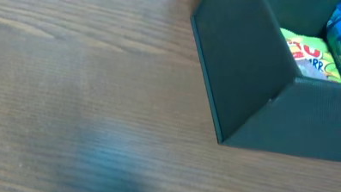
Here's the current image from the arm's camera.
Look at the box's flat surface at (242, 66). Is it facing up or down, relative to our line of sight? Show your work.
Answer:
Normal (right, down, forward): x=-0.92, y=-0.15, z=-0.37
Result: up
